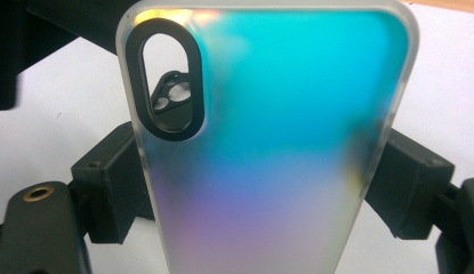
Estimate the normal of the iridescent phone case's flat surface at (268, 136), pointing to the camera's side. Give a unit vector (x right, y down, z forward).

x=0.01, y=0.50, z=-0.87

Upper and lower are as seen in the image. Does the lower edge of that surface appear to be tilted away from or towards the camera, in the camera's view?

away

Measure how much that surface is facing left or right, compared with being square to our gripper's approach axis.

left by 1°

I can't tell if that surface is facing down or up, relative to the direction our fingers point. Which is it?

down

